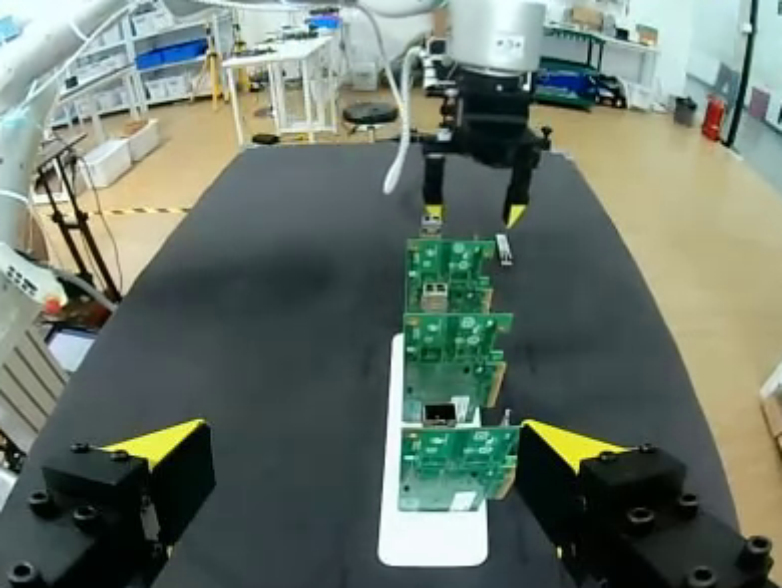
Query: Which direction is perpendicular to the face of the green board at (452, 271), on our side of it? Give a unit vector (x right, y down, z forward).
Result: (-0.05, 0.63, -0.77)
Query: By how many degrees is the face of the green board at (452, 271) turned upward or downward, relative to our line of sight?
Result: down by 37 degrees
